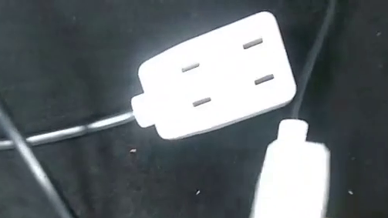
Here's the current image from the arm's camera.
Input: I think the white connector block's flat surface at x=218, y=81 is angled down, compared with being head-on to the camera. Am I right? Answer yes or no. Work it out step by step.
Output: Normal (right, down, forward): x=-0.16, y=-0.08, z=-0.98
Result: No
